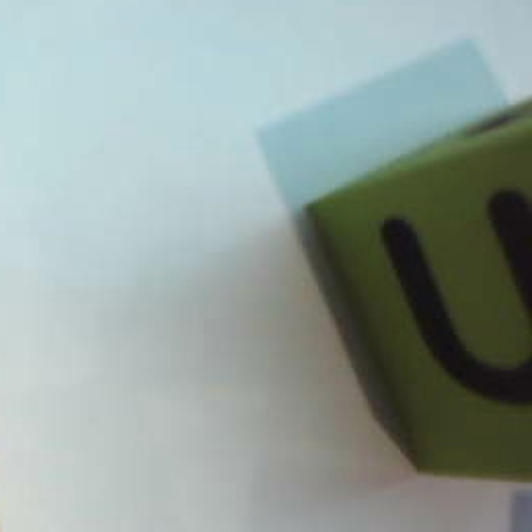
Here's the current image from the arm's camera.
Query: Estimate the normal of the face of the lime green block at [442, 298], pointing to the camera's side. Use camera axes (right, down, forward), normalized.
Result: x=-0.72, y=0.37, z=-0.59
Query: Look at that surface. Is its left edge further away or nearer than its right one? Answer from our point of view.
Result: Further away.
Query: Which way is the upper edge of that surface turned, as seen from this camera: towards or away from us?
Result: Towards us.
